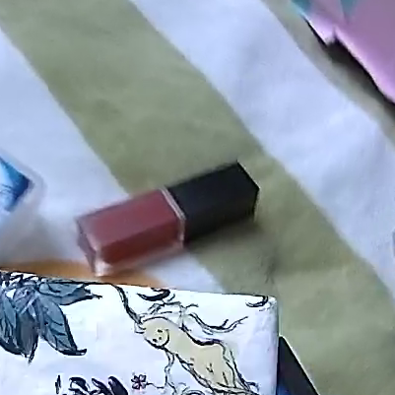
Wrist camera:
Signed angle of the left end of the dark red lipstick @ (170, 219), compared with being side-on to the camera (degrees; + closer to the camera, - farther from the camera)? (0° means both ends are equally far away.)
19
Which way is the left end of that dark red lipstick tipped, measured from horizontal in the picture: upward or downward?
Down
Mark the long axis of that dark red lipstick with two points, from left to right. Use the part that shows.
(82, 252) and (258, 186)
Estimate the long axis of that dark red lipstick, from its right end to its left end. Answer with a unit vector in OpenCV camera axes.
[-0.87, 0.32, -0.37]
